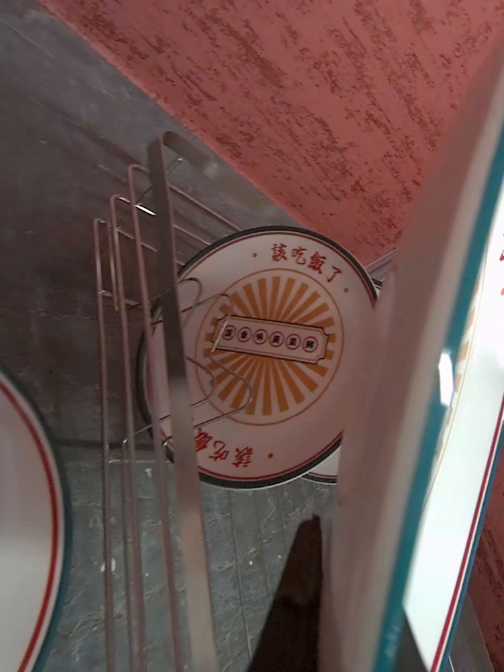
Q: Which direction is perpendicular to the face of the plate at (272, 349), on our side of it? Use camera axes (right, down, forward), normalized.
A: x=-0.34, y=-0.36, z=-0.87
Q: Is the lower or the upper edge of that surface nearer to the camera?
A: lower
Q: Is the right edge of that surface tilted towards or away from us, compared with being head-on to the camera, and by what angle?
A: 19° towards
